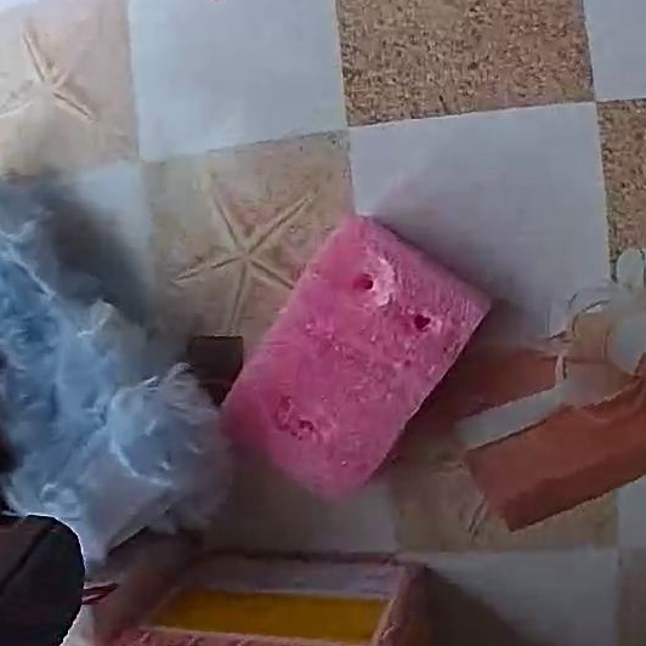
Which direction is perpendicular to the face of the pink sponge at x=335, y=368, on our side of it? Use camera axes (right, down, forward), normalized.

x=-0.30, y=0.18, z=-0.94

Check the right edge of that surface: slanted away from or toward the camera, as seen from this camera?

toward

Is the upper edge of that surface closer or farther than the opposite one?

closer

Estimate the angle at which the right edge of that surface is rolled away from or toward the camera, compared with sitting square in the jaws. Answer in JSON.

{"direction": "toward", "degrees": 13}

